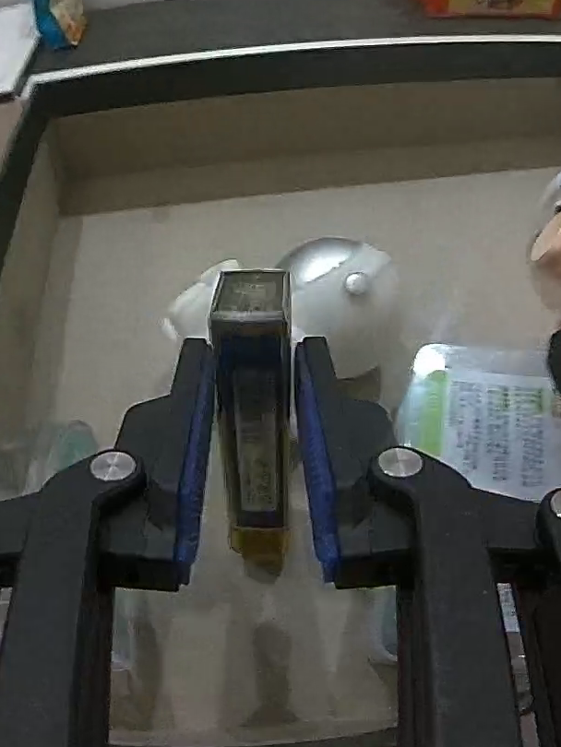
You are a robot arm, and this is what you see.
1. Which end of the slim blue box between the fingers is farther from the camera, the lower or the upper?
The lower end.
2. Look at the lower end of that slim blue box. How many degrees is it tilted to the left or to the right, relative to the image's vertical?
To the right by 2°.
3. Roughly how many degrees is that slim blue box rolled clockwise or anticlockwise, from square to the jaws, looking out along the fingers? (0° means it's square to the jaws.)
Anticlockwise by 2°.
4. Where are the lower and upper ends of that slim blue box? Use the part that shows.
column 259, row 574 and column 249, row 268
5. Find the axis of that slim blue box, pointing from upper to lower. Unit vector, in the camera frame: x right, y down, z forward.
[0.01, 0.85, 0.53]
